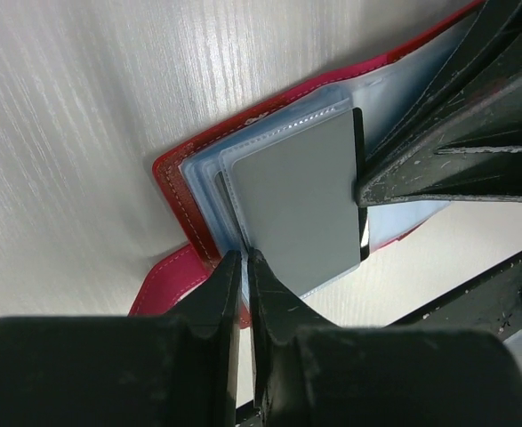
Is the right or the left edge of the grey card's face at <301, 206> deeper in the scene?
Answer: right
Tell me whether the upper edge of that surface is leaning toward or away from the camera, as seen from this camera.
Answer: toward
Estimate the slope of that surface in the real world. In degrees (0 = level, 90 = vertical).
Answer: 1 degree
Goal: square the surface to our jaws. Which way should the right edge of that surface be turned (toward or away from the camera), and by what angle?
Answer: turn it toward the camera by 25 degrees
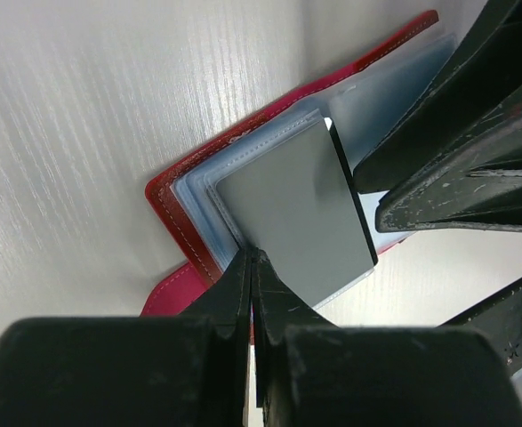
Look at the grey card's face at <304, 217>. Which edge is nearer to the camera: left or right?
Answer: left
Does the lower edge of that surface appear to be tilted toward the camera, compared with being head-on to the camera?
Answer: no
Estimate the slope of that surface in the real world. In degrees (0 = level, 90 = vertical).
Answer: 4 degrees
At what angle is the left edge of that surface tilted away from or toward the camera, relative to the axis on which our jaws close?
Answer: toward by 22 degrees
